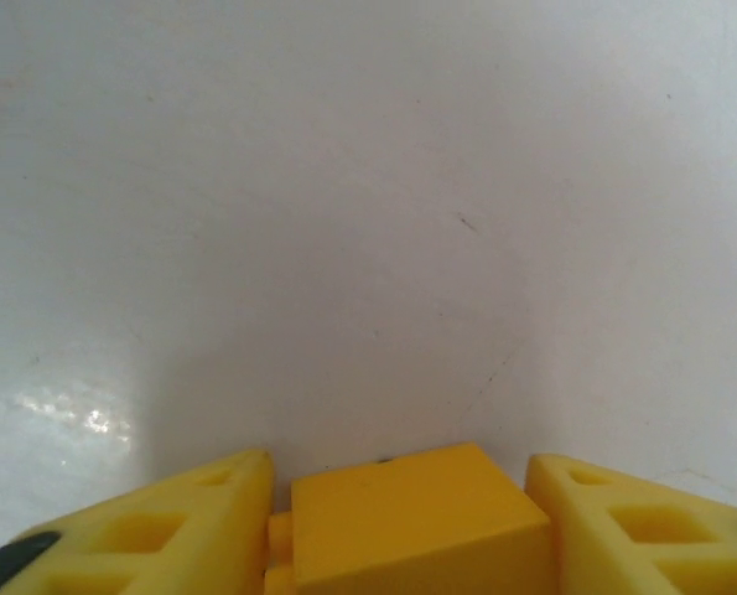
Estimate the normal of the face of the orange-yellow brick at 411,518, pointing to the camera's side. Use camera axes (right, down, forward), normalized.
[-0.09, -0.99, -0.10]
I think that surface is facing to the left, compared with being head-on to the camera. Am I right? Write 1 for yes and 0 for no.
1
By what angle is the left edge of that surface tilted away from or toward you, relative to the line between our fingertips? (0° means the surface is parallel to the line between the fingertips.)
away by 4°
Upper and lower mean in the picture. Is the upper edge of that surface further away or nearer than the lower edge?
further away
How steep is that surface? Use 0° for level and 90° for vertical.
90°
